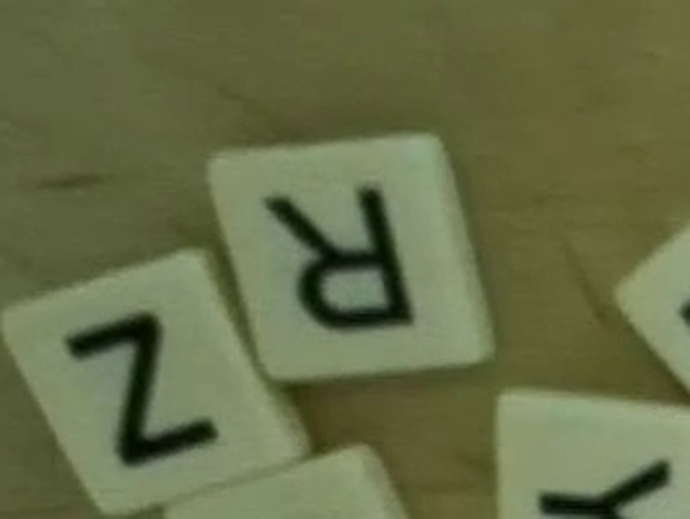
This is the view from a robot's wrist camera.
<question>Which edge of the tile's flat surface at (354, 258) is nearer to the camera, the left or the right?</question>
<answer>Right</answer>
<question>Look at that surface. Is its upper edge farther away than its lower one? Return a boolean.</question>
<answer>False</answer>
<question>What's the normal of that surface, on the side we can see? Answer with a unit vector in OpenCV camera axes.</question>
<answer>(-0.45, 0.16, -0.88)</answer>
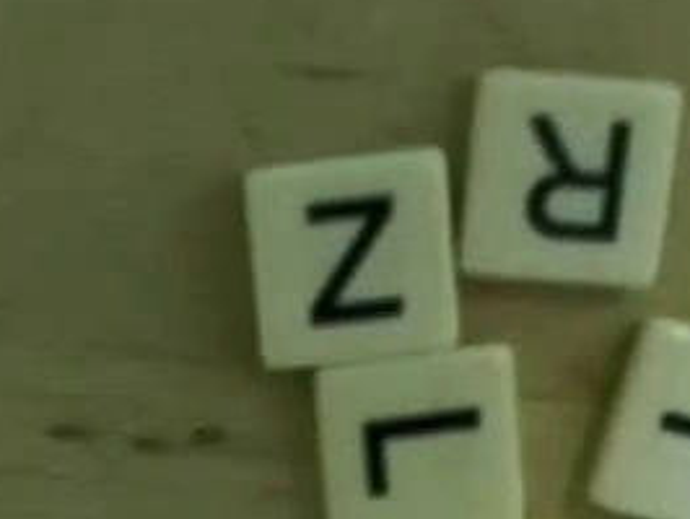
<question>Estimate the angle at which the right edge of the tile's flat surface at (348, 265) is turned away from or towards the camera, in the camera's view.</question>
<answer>Away by 10 degrees</answer>
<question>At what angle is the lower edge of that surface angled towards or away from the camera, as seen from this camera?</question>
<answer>Away by 2 degrees</answer>
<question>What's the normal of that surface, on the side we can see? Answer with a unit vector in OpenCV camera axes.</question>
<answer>(0.17, 0.03, -0.98)</answer>
